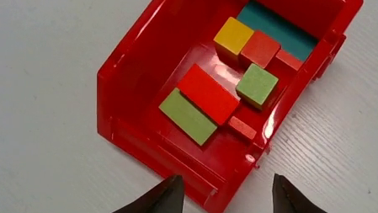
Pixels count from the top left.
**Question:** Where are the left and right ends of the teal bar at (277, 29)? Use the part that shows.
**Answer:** (243, 7) and (311, 51)

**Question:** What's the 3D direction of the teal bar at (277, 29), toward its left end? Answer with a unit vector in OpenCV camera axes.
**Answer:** [-0.79, -0.55, 0.28]

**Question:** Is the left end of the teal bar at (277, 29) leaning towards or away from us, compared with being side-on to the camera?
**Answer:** away

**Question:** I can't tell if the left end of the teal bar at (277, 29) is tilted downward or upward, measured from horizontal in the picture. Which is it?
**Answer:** up

